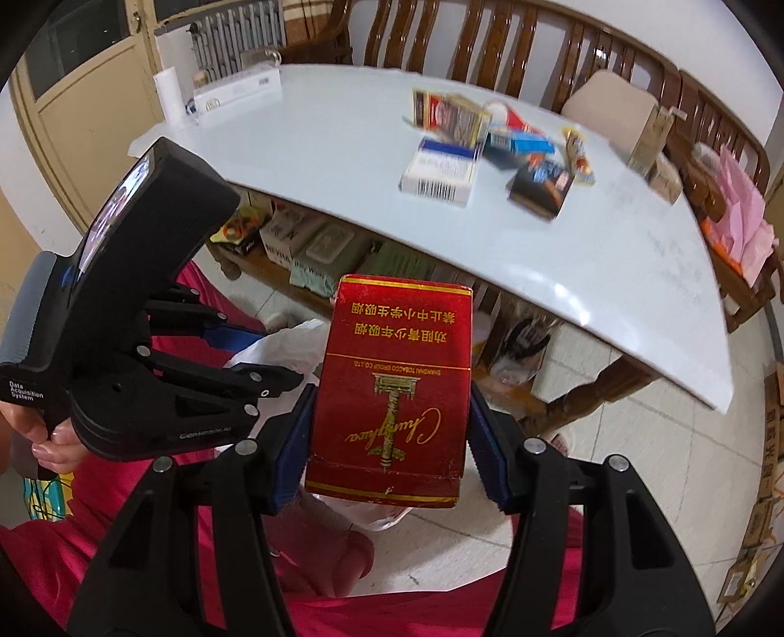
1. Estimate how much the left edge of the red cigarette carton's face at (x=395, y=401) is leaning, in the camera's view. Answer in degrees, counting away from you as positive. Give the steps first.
Normal (right, down, forward): x=-0.01, y=-0.39, z=-0.92
Result: 0
